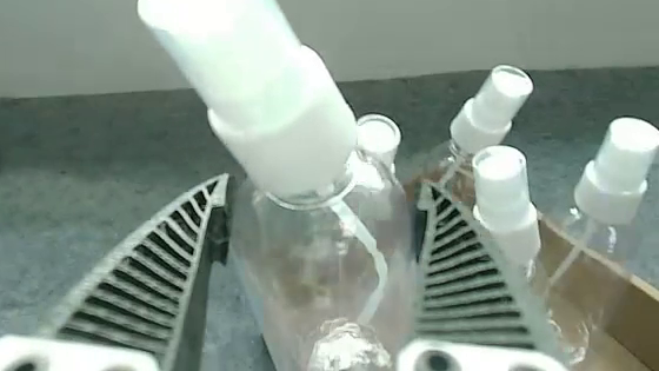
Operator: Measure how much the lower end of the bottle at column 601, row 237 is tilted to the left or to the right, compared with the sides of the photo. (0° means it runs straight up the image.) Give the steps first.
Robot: Ends: lower column 575, row 364; upper column 626, row 117
Result: 12° to the left
